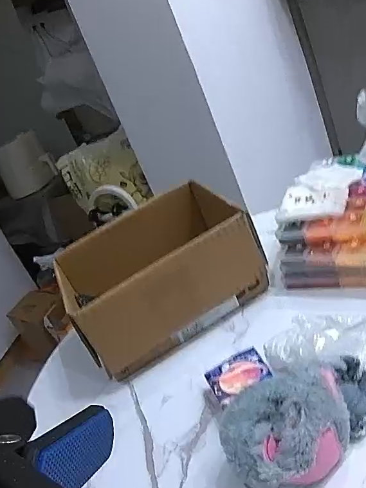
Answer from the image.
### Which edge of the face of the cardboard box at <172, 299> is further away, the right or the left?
The right edge

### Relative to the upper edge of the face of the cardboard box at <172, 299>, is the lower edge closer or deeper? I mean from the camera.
Deeper

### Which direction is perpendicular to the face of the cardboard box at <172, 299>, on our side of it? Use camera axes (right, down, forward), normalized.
[0.31, 0.22, -0.92]

